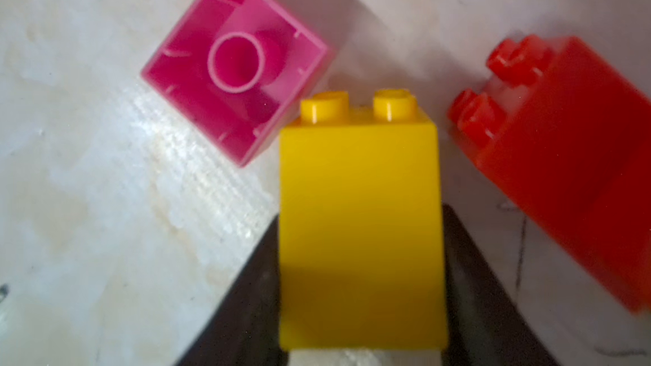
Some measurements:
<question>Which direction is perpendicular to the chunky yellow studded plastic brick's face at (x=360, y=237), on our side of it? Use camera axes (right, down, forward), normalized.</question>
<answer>[-0.12, 0.27, -0.96]</answer>
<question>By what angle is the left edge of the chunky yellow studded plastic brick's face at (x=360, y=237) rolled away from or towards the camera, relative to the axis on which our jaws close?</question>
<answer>away from the camera by 1°</answer>
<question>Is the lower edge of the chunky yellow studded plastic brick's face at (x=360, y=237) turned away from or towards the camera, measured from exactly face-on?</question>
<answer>away from the camera</answer>
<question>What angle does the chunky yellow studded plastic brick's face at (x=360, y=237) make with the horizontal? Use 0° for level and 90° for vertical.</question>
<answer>2°</answer>
